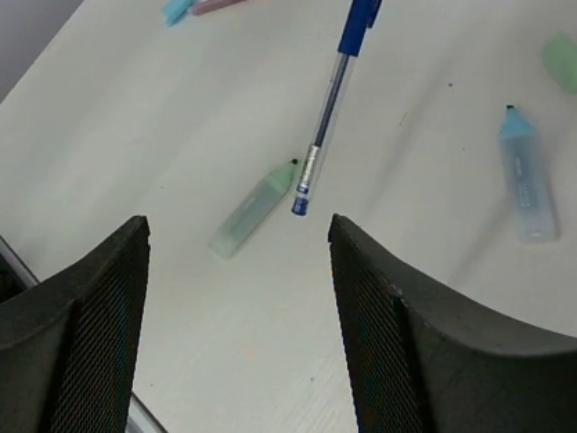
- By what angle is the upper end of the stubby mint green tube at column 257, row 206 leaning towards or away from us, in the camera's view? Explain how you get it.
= Ends: upper column 297, row 160; lower column 216, row 252
Axis, lower to upper (right, down, forward): x=0.66, y=-0.75, z=0.00
Result: 1 degree towards
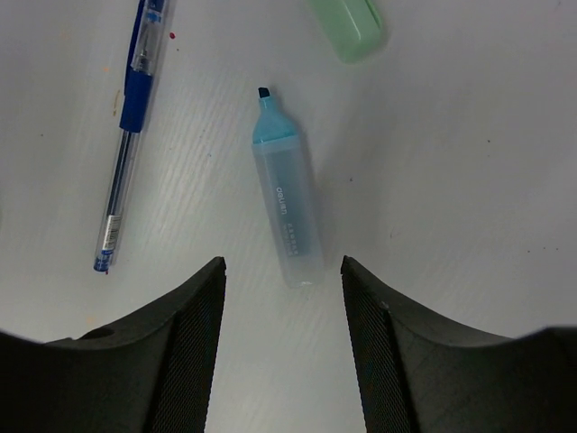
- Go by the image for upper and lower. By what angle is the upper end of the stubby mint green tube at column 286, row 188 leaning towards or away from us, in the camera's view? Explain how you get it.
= Ends: upper column 264, row 87; lower column 307, row 285
Axis, lower to upper (right, down, forward): x=-0.20, y=-0.93, z=-0.30
Result: 14 degrees towards
